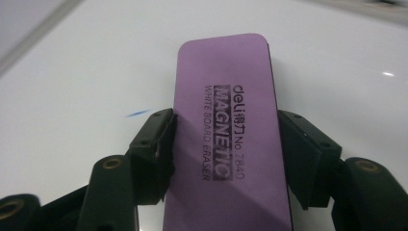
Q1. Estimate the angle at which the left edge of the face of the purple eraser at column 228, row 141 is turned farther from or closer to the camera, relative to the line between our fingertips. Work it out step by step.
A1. Normal (right, down, forward): (-0.16, -0.36, -0.92)
Line between the fingertips: (1.00, 0.01, 0.01)
Result: 10° farther

